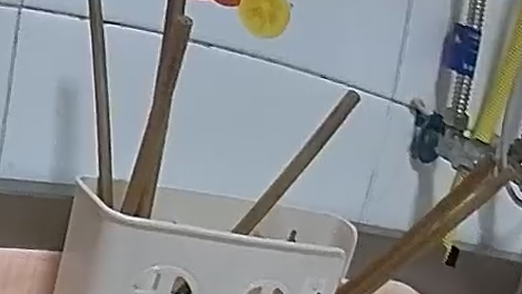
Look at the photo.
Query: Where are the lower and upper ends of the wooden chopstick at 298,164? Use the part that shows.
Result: 237,236 and 356,91
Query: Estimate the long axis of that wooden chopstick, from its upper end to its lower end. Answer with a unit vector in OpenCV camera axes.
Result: x=-0.66, y=0.75, z=-0.06
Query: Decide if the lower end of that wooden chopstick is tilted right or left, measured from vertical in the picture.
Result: Left.
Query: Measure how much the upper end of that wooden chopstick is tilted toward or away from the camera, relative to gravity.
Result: Away from the camera by 13°.
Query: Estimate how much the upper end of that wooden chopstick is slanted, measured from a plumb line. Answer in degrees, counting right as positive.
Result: 25
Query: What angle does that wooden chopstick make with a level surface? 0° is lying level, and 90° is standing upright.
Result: 62°.
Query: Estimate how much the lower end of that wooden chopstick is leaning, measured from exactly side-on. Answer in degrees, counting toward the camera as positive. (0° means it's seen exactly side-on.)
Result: 5
